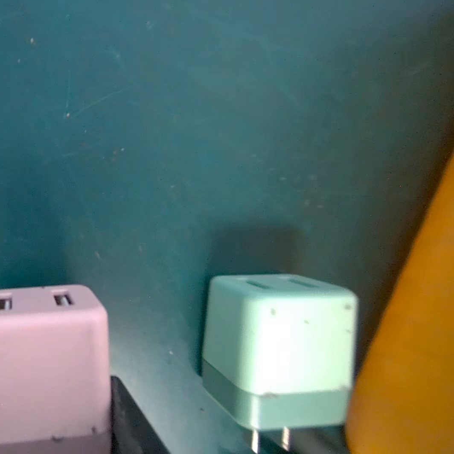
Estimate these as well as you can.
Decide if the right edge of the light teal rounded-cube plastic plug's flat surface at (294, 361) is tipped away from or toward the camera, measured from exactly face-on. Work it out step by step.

Normal (right, down, forward): x=0.61, y=0.13, z=-0.78
Result: away from the camera

